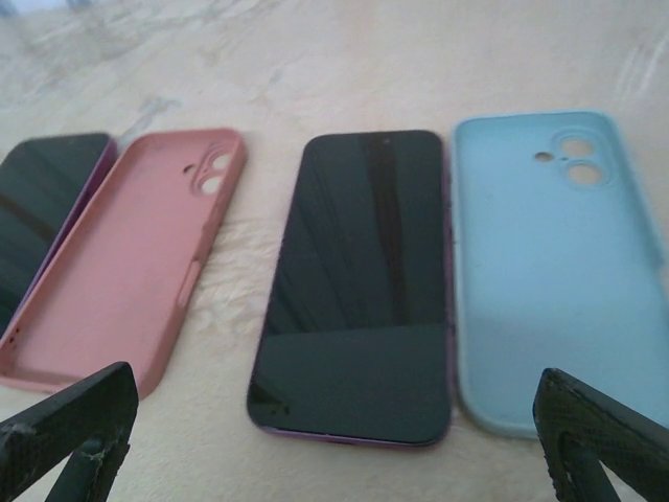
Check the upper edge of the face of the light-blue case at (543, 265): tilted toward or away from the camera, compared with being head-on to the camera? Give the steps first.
Normal (right, down, forward): x=-0.15, y=-0.57, z=-0.81
Result: away from the camera
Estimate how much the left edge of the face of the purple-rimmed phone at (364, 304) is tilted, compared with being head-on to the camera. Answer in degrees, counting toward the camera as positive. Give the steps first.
Normal (right, down, forward): x=-0.17, y=-0.55, z=-0.82
Result: -7
